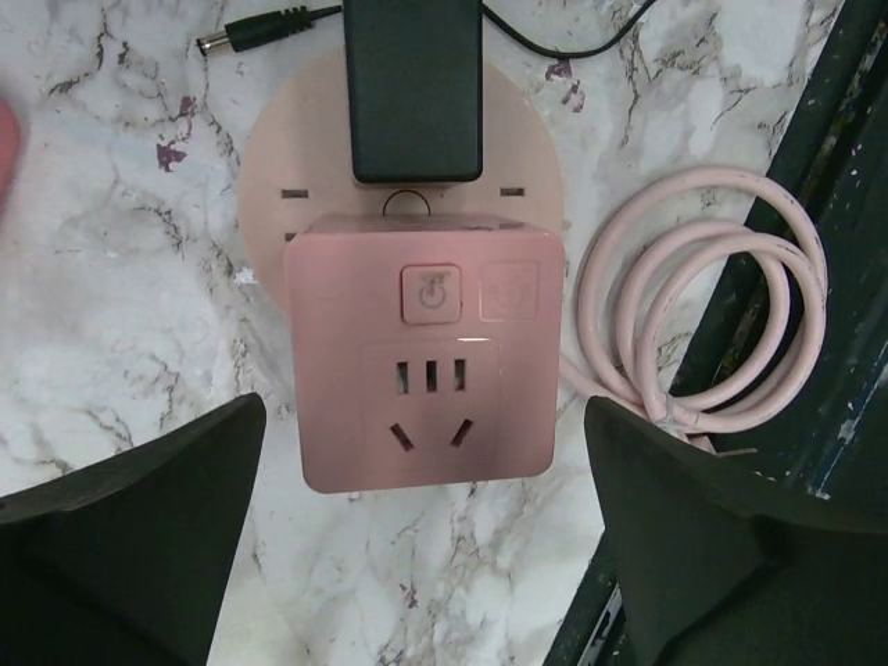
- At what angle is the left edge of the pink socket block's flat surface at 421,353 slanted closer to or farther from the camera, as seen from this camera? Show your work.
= Normal (right, down, forward): (0.16, 0.23, -0.96)
Result: closer by 7 degrees
